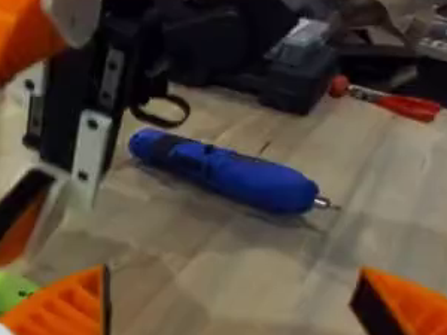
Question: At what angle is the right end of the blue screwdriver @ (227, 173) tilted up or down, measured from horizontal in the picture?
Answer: Down by 18 degrees.

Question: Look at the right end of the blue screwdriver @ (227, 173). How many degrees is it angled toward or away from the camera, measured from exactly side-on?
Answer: Toward the camera by 18 degrees.

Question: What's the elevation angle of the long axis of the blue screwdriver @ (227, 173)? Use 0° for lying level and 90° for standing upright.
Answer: 2 degrees.

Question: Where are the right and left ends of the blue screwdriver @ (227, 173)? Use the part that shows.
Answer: (331, 207) and (130, 141)

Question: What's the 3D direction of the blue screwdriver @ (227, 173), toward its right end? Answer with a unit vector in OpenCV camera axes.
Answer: (0.90, 0.31, -0.31)

